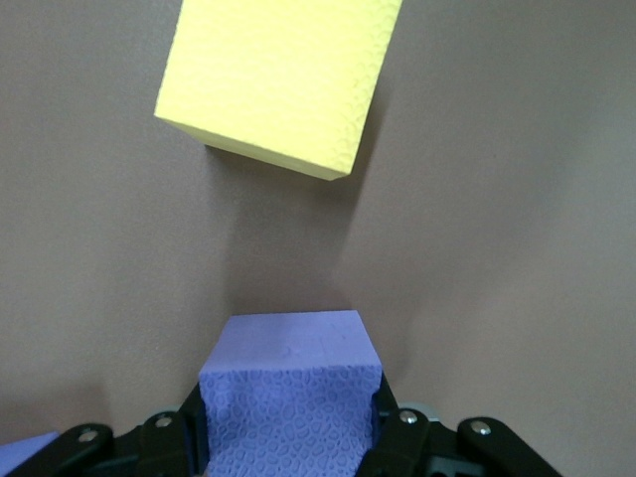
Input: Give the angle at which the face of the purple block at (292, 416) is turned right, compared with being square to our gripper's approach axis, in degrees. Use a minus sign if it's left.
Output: 4
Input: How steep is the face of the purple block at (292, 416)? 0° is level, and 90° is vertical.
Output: 6 deg.
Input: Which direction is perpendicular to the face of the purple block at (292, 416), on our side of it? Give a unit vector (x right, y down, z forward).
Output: [0.07, 0.00, -1.00]
